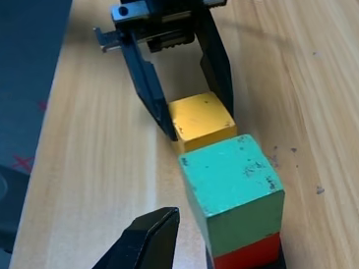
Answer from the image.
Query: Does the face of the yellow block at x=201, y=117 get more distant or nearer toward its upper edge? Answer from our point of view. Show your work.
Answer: Normal (right, down, forward): [-0.14, -0.71, -0.69]
Result: More distant.
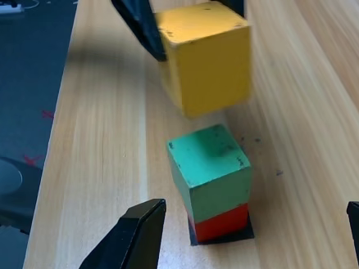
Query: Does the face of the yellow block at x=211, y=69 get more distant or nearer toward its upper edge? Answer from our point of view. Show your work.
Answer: Normal (right, down, forward): [0.23, 0.46, -0.86]
Result: Nearer.
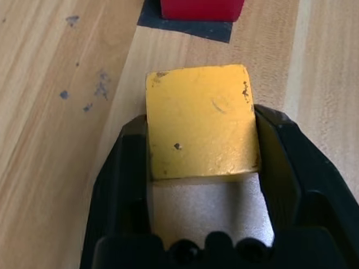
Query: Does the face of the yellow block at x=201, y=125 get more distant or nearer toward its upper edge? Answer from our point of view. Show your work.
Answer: Normal (right, down, forward): [-0.02, -0.15, -0.99]
Result: More distant.
